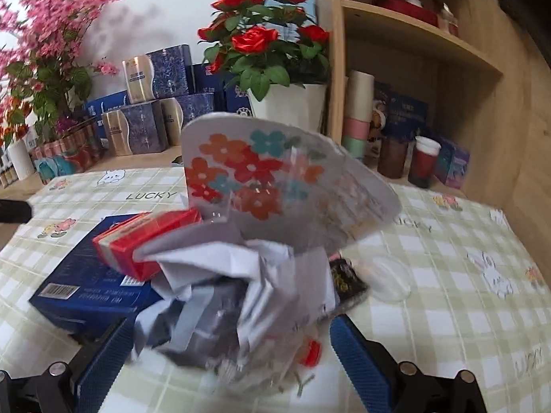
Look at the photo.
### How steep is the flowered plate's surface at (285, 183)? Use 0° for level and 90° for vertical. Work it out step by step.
Normal (right, down, forward): (-0.18, 0.69, -0.70)
Up: (0.04, -0.86, -0.50)
Result: 76 degrees

